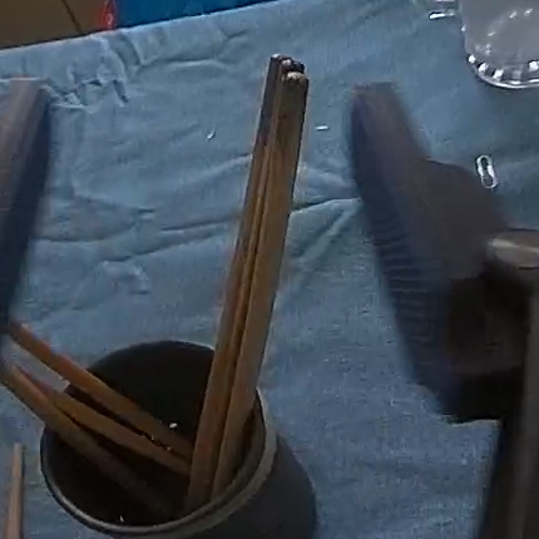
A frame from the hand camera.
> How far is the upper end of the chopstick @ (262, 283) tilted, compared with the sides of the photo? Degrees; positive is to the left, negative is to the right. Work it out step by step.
Ends: upper (298, 67); lower (220, 495)
Result: -10
